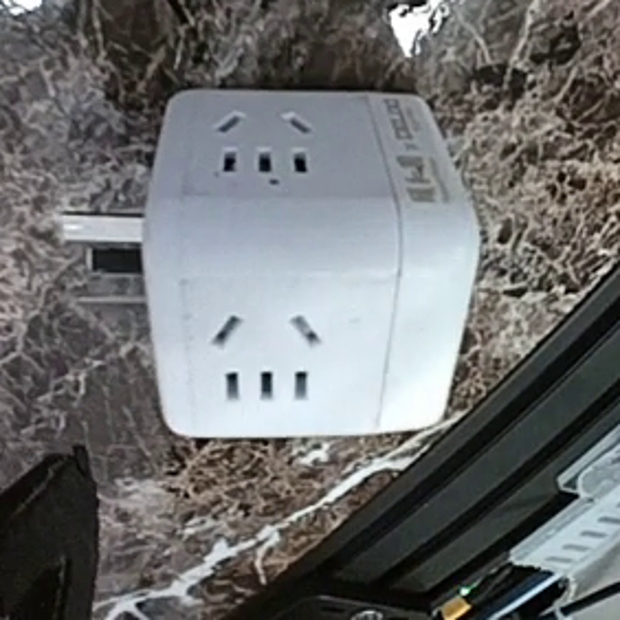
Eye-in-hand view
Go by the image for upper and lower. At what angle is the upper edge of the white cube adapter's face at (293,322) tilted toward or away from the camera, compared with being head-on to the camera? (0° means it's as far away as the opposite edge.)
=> 41 degrees toward
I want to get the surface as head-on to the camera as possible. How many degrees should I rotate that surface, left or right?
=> turn it 5 degrees left
